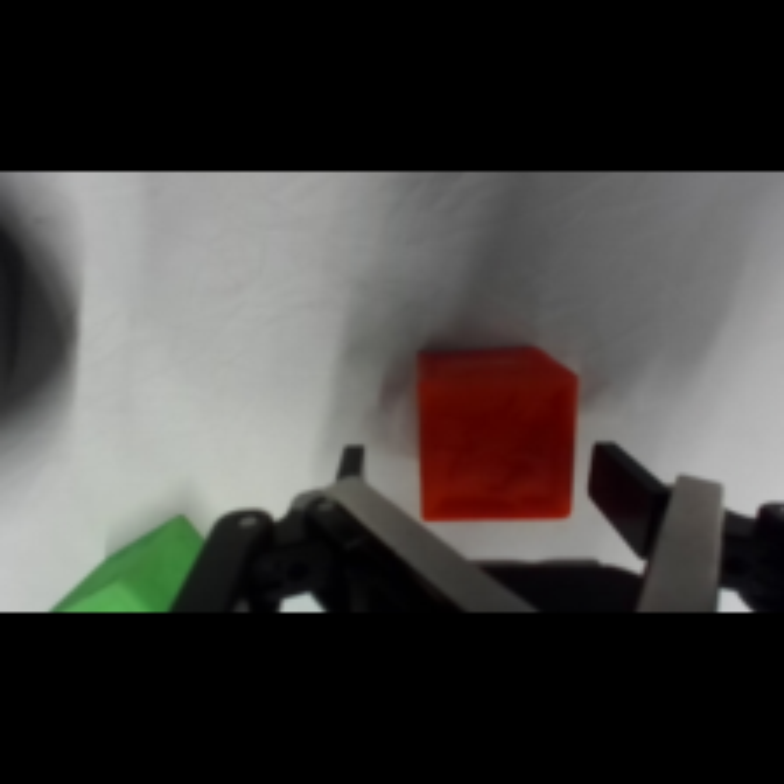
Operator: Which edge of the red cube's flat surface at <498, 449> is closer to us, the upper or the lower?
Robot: upper
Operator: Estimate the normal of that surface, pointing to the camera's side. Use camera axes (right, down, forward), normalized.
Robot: [-0.06, 0.23, -0.97]
